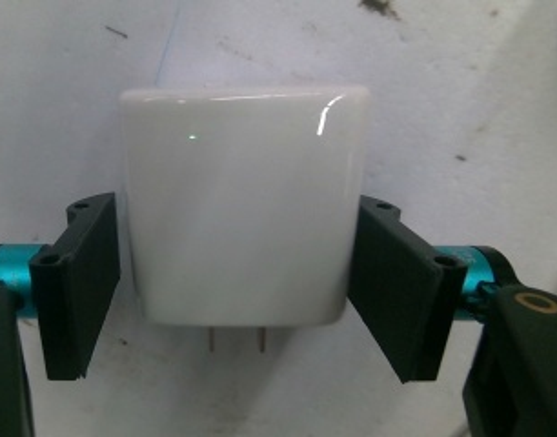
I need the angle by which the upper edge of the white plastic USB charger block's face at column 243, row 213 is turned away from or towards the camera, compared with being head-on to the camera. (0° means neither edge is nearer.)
19 degrees towards the camera

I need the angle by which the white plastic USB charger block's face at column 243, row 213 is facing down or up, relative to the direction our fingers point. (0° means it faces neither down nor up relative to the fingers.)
2 degrees down

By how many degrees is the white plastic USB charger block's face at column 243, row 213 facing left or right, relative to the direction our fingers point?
3 degrees left

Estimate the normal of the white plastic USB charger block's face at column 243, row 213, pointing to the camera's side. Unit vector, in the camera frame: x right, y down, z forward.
(0.15, 0.34, -0.93)

